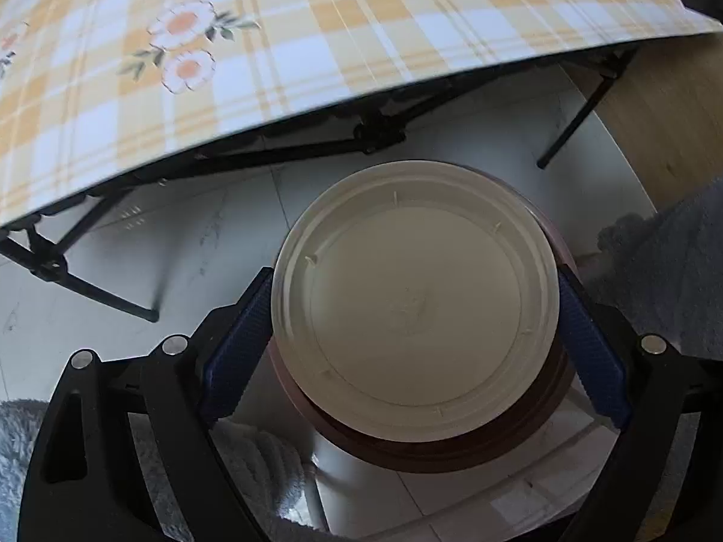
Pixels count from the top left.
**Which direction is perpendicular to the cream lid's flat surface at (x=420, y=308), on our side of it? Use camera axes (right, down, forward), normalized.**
(-0.11, -0.18, -0.98)

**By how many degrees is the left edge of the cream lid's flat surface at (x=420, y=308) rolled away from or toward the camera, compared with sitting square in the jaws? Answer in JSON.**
{"direction": "none", "degrees": 0}

